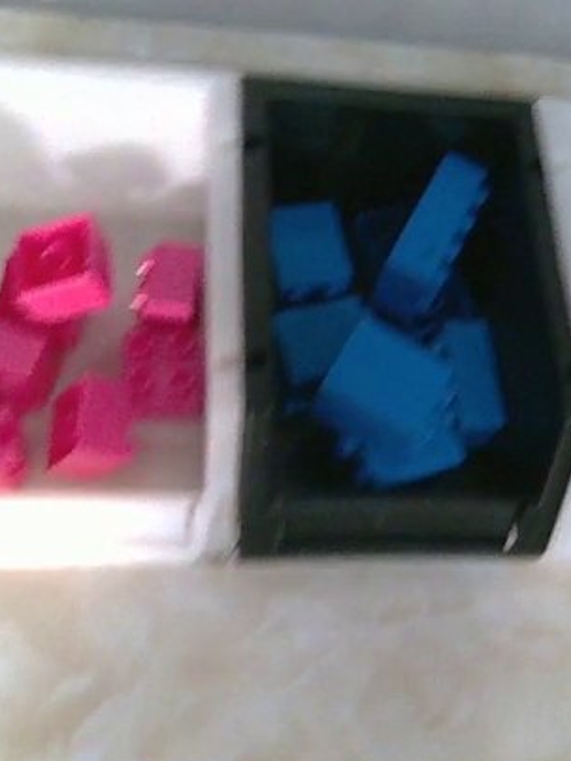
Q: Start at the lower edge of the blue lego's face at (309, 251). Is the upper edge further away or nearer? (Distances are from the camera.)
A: Further away
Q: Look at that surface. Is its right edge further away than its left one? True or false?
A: True
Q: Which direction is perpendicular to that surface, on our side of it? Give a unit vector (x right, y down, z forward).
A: (0.14, -0.43, -0.89)
